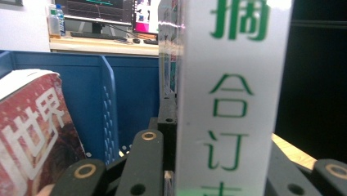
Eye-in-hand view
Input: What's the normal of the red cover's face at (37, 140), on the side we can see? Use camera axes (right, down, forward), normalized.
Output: (0.96, -0.20, 0.20)
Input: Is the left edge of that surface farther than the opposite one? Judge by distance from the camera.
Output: nope
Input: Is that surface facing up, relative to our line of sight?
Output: yep
